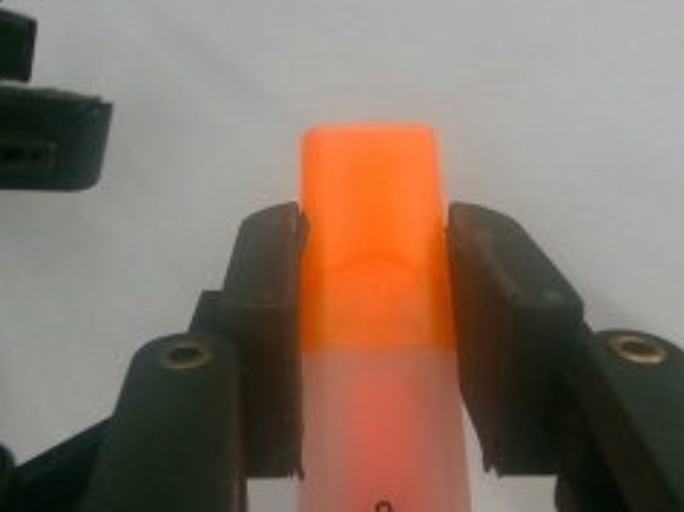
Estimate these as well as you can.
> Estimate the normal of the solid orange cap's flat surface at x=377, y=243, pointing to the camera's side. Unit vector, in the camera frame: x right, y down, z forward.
x=0.02, y=-0.42, z=-0.91
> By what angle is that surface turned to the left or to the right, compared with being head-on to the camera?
To the right by 4 deg
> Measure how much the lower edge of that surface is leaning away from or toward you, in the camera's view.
Toward me by 26 deg
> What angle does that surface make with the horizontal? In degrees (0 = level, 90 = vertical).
9 deg
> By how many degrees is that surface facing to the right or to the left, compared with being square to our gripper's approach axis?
To the left by 1 deg
